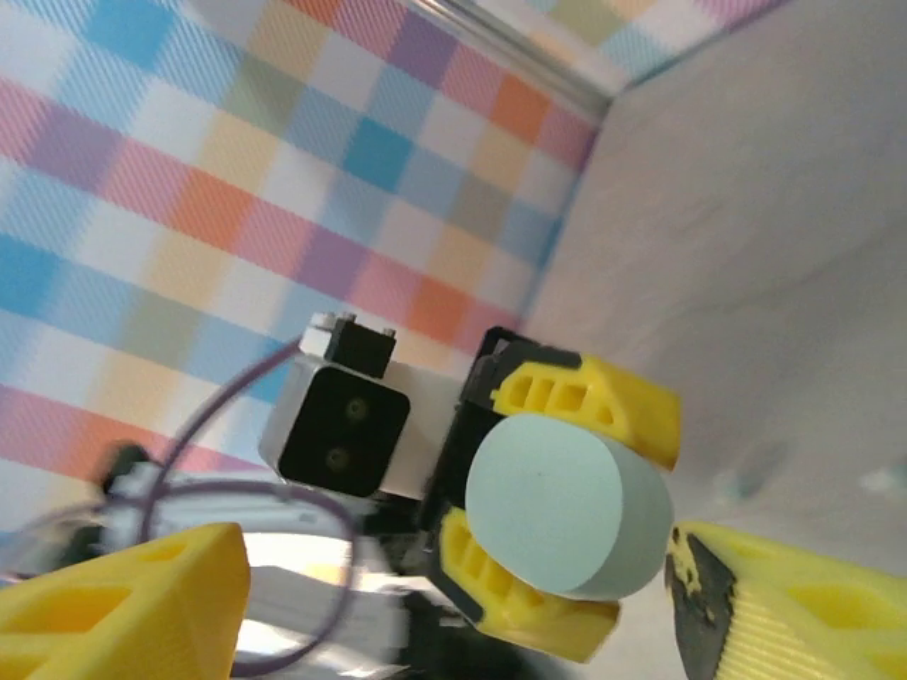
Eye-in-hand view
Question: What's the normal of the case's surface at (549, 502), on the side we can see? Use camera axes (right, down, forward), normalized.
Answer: (-0.75, -0.31, -0.58)

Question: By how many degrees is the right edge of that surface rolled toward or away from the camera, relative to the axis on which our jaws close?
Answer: 48 degrees toward the camera

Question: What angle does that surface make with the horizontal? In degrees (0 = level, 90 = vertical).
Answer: 16 degrees

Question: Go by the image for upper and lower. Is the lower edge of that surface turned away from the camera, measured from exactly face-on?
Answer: no

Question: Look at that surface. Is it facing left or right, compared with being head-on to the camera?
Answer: left

